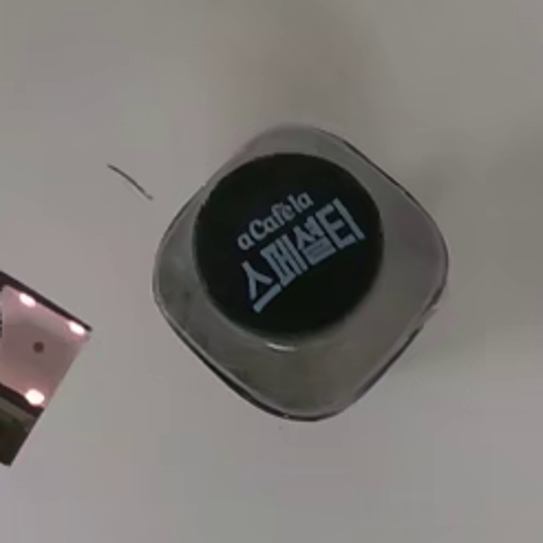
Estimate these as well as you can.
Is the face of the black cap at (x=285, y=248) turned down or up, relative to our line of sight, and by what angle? Up by 7 degrees.
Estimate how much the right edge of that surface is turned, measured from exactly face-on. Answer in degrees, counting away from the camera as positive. -2
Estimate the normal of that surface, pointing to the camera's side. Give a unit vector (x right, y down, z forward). (-0.06, -0.09, -0.99)
